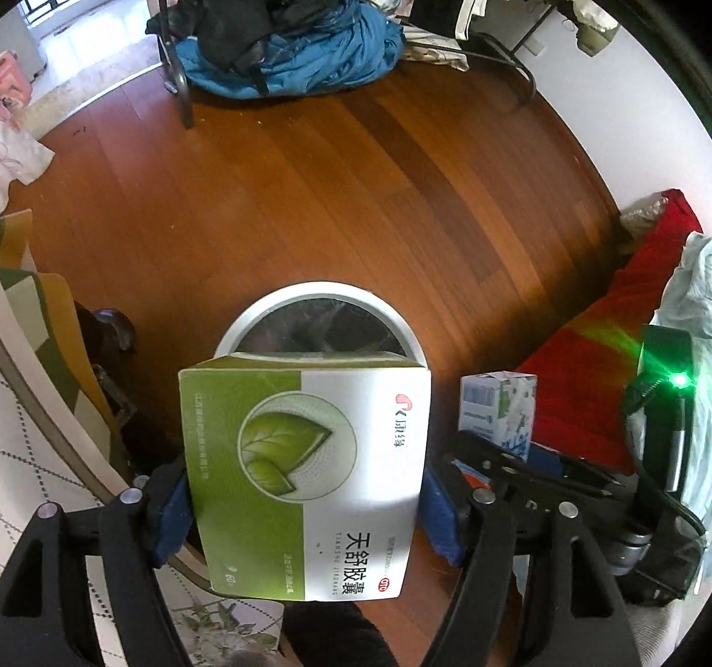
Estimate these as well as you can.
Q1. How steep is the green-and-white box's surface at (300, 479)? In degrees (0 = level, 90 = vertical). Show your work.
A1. Normal (right, down, forward): (0.17, -0.01, -0.99)
Up: (0.29, -0.11, -0.95)
Result: 10°.

